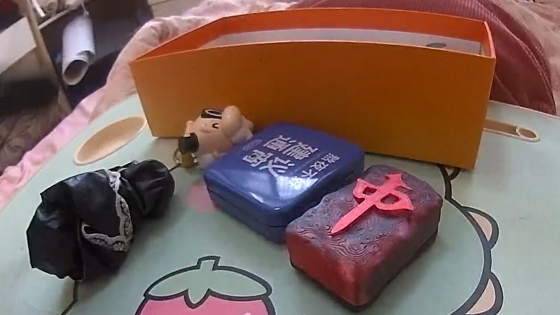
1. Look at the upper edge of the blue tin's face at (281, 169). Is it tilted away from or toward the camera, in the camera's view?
Away from the camera.
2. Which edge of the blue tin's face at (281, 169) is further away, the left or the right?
The left edge.
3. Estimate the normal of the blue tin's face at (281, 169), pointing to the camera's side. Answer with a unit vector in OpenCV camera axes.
[-0.16, -0.83, -0.53]
